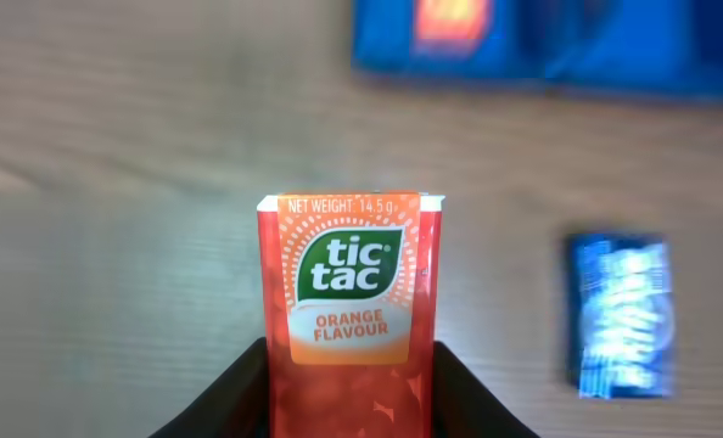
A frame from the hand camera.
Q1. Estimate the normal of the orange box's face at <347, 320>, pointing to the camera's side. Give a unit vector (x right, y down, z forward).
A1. x=0.01, y=0.06, z=-1.00

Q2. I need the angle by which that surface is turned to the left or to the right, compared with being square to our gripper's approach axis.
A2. right by 1°

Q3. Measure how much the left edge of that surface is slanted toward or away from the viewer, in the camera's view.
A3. away by 2°

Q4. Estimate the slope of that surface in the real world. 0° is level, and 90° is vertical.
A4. 13°

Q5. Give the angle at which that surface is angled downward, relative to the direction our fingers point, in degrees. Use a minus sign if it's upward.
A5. -23

